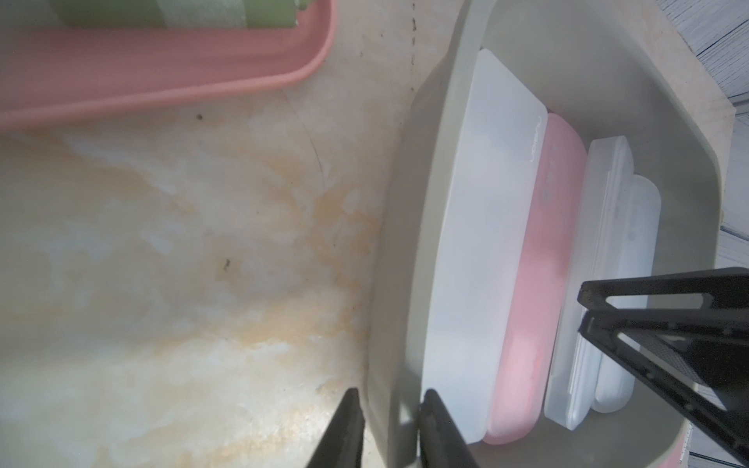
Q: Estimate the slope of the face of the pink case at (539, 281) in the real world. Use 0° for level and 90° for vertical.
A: 3°
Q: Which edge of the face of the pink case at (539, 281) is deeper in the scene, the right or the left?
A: Right
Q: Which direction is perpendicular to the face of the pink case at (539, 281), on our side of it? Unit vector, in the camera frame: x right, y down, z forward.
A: [0.50, 0.07, -0.86]
